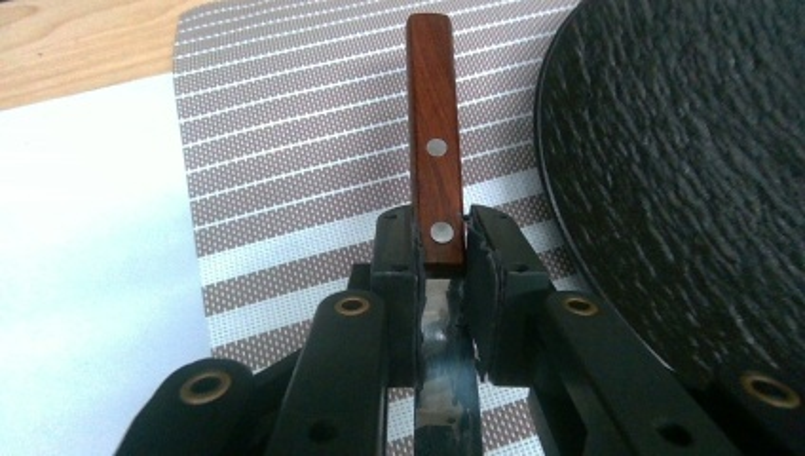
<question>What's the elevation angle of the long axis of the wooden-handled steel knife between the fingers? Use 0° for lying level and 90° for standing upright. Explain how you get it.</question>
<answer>Ends: lower (443, 276); upper (426, 12)
Axis, upper to lower (right, down, forward): x=0.02, y=0.92, z=-0.38
Up: x=0.00, y=-0.36, z=-0.93
Result: 1°</answer>
